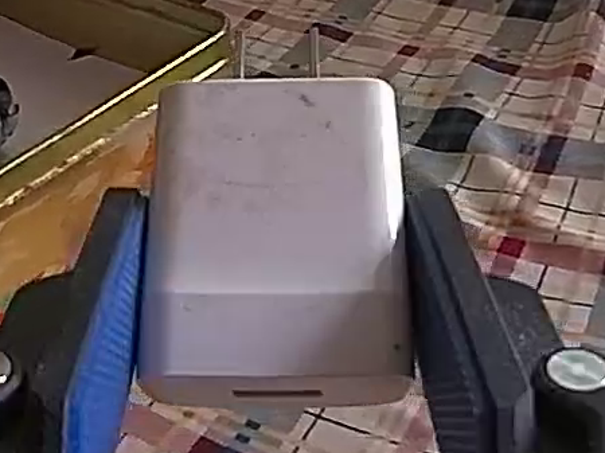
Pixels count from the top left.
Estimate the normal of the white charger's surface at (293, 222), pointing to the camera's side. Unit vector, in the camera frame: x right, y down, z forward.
(0.04, -0.39, -0.92)
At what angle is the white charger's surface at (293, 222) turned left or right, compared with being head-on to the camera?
2 degrees right.
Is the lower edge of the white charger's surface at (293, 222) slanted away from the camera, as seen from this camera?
No.
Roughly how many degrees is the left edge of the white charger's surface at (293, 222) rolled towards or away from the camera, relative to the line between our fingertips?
0 degrees.
